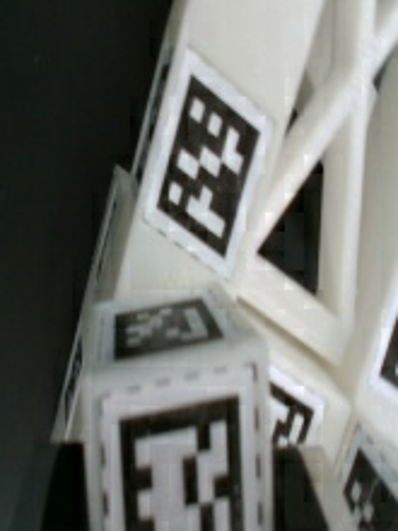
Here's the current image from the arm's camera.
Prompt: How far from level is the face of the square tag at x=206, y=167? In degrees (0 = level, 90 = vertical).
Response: 1 degree.

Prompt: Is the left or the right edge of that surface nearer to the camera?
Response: The left edge.

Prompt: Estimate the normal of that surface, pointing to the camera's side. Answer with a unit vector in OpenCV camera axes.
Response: [0.23, 0.27, -0.94]

